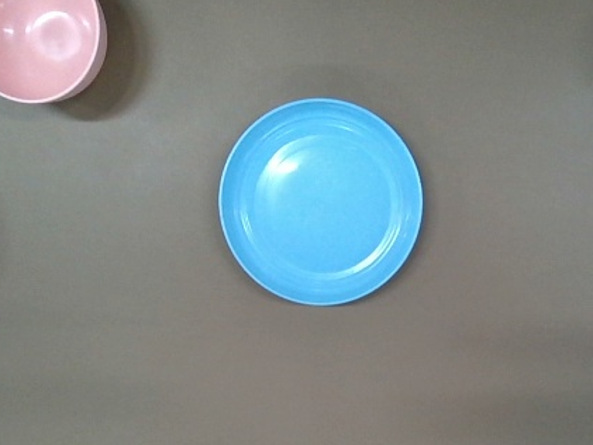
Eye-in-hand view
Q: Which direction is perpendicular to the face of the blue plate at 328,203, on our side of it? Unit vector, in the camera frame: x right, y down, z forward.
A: (-0.13, 0.02, -0.99)
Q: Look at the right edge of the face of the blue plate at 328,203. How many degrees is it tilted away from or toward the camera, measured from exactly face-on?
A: 4° toward
